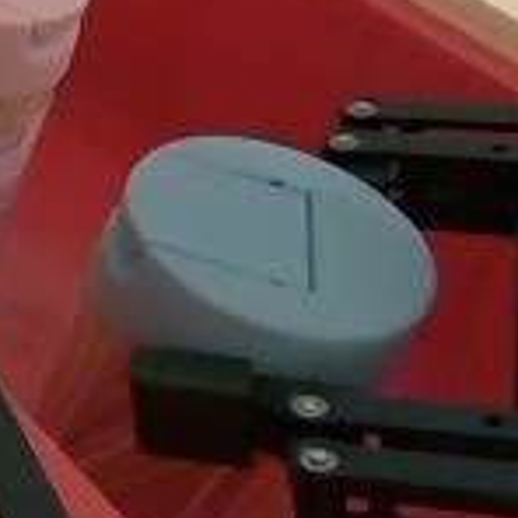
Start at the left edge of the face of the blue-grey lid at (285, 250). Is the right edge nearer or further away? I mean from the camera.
Further away
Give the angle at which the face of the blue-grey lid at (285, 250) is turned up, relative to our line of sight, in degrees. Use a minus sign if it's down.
47
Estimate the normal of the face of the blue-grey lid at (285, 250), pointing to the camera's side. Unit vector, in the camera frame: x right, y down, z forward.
(0.31, -0.69, -0.66)
